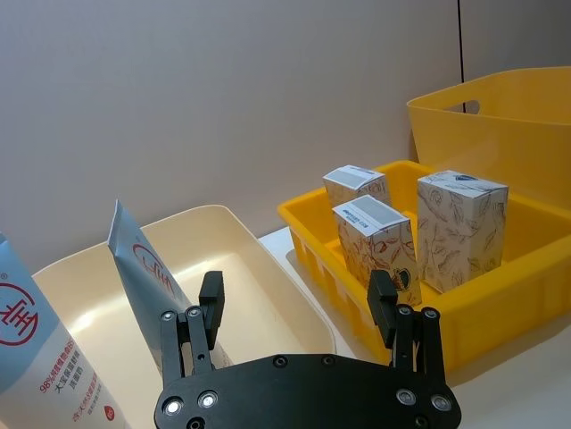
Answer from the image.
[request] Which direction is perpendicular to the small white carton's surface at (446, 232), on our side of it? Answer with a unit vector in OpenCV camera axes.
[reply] [-0.93, 0.26, -0.27]
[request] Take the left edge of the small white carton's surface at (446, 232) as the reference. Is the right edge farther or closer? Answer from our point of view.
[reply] closer
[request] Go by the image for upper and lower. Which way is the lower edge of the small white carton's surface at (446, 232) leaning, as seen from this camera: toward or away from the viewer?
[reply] away from the viewer
